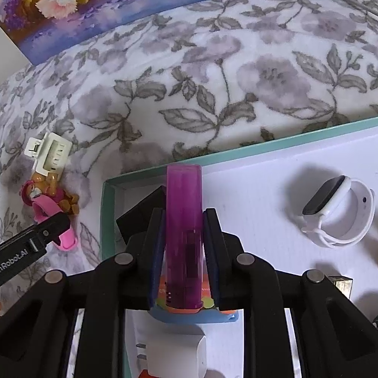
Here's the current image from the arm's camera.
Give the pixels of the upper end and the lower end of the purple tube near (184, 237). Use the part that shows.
(185, 164) and (182, 308)
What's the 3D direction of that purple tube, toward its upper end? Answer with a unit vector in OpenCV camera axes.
x=0.02, y=-1.00, z=0.04
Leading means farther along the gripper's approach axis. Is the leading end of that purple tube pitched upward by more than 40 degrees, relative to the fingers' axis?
Yep.
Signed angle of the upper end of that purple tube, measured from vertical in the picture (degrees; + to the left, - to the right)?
-1
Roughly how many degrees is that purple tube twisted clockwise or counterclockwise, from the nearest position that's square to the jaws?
Clockwise by 1 degree.
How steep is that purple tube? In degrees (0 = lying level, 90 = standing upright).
10 degrees.
